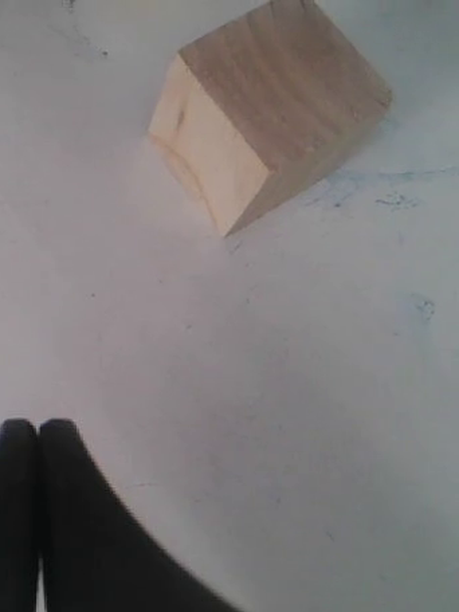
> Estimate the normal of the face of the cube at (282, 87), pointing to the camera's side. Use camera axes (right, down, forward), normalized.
(0.27, -0.27, -0.93)
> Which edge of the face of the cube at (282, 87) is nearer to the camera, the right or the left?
The left edge
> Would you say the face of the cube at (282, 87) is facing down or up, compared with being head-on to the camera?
Up
